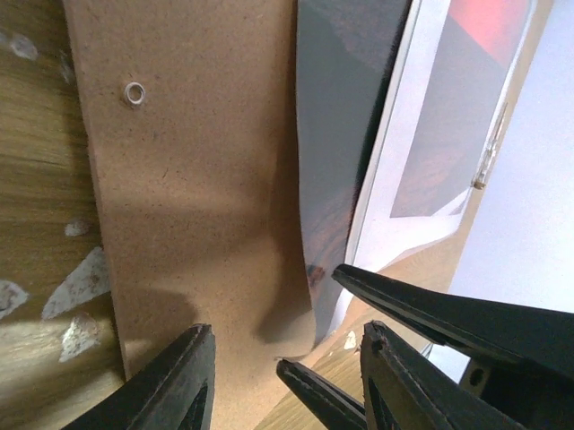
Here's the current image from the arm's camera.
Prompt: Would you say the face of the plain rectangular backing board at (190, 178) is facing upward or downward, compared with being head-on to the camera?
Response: Down.

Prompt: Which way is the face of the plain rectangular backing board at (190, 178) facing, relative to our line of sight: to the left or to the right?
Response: Right.

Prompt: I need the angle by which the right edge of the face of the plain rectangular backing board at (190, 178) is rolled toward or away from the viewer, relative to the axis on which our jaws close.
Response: Away by 49°.

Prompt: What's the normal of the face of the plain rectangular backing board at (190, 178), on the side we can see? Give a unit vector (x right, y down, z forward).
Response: (0.76, 0.30, -0.58)

